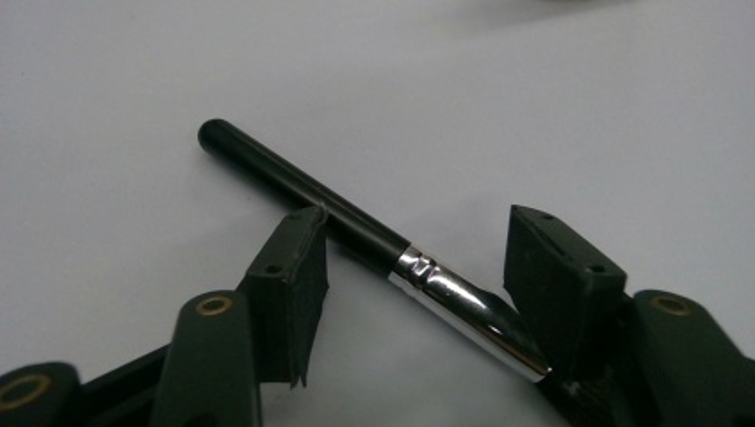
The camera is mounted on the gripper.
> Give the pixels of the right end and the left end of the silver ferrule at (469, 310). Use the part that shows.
(550, 370) and (399, 258)
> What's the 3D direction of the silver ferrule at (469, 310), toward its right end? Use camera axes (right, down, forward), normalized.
(0.79, 0.57, -0.24)
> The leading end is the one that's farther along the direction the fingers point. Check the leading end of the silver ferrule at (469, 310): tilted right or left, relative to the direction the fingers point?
left
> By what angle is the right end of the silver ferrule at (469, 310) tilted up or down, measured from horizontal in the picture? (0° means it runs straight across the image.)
down by 37°
